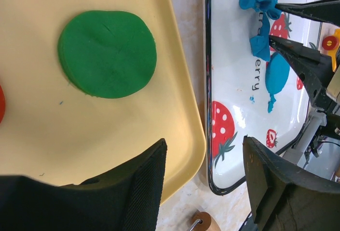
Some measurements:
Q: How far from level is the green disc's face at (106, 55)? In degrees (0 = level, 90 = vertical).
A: 2 degrees
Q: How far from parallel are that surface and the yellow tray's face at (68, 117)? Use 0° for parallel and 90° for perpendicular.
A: 2 degrees
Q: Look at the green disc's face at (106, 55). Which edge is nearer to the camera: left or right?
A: left
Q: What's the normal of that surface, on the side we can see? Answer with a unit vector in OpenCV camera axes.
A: (0.58, 0.25, -0.77)
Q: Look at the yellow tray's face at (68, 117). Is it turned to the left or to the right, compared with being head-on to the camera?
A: right
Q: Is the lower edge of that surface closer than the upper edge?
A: nope
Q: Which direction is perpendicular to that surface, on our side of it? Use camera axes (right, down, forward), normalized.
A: (0.55, 0.27, -0.79)
